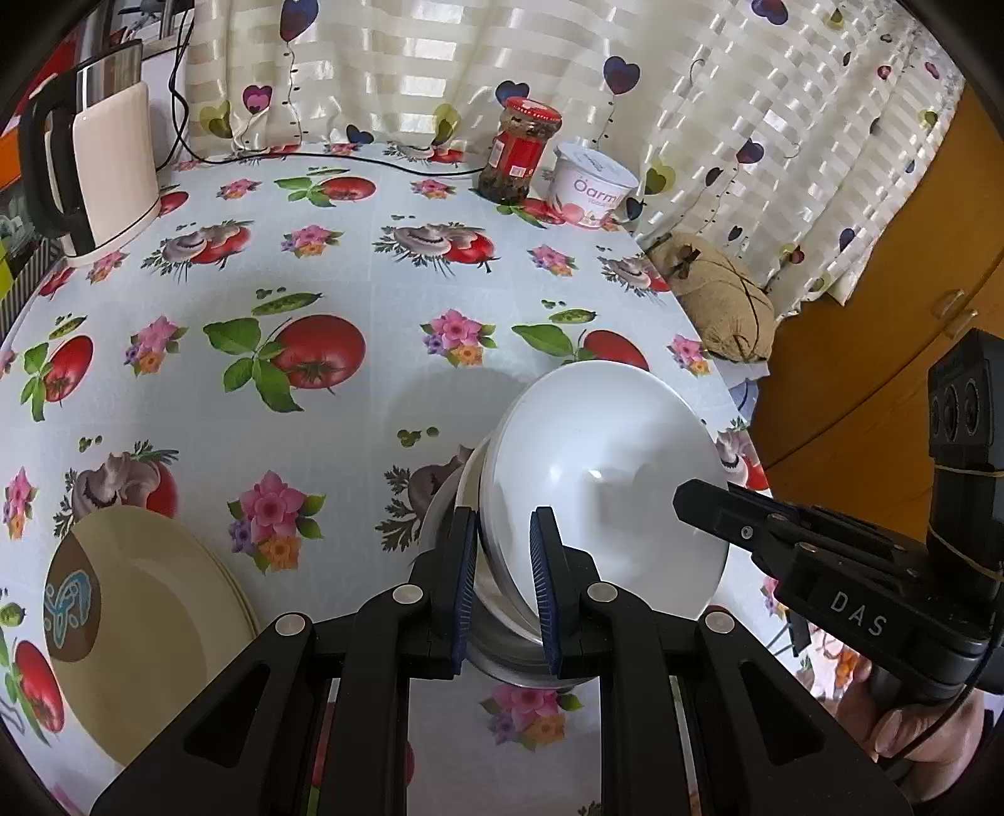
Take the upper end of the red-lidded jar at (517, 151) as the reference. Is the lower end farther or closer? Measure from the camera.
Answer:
farther
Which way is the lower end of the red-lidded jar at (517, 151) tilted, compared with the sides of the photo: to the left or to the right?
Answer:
to the left
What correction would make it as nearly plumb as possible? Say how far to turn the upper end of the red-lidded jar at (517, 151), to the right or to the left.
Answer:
turn it 2° to the right
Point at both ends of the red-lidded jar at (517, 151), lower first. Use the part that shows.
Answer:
(499, 203) and (535, 101)
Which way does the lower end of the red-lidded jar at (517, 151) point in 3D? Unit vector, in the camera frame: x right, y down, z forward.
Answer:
(-0.27, 0.51, 0.82)
